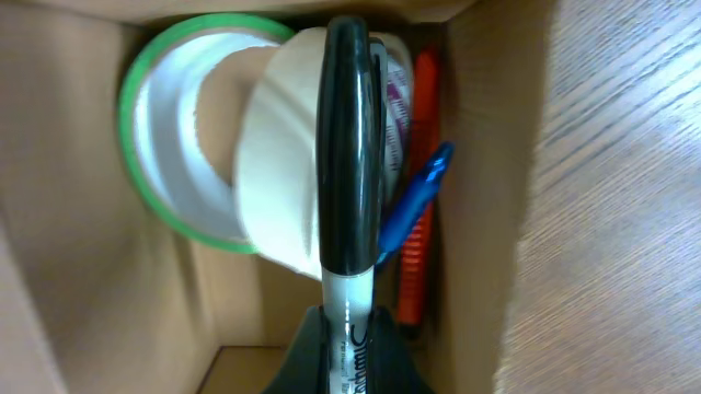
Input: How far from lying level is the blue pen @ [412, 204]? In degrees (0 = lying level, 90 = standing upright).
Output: 3°.
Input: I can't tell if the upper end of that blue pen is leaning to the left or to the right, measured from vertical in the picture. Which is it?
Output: Right.
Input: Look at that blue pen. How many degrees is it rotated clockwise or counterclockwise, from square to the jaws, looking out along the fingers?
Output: 28° CW.
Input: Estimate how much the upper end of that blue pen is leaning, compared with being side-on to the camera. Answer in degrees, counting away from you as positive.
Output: -11
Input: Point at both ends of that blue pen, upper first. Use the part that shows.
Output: [449, 142] and [375, 265]
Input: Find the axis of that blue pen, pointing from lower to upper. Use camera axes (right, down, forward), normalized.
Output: x=0.47, y=-0.85, z=-0.25
